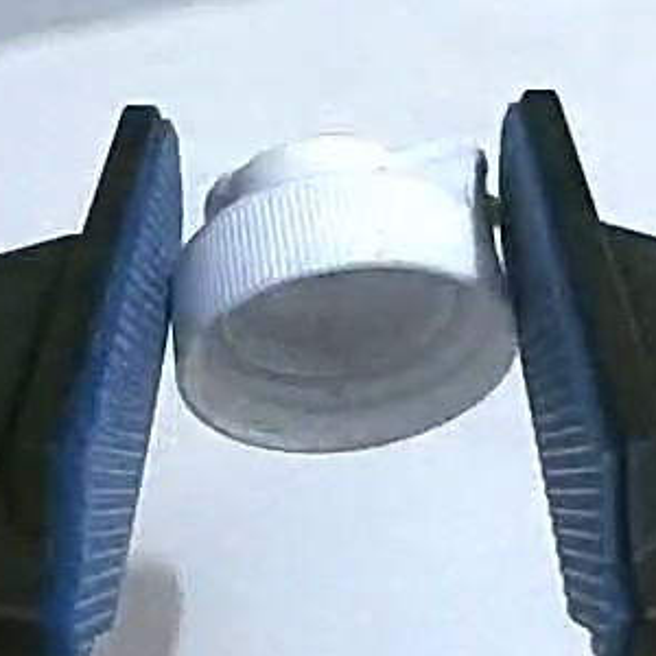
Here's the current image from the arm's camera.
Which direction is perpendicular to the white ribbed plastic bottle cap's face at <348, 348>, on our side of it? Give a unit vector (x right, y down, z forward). x=0.03, y=0.80, z=-0.60
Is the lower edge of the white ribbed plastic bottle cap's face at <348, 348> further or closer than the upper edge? Further
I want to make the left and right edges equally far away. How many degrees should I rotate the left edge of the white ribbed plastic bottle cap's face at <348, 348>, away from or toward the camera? Turn it 4 degrees away from the camera
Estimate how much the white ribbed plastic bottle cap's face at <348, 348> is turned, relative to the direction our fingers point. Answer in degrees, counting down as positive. 15
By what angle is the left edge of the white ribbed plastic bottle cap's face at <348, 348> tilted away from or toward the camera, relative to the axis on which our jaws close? 1 degree toward the camera
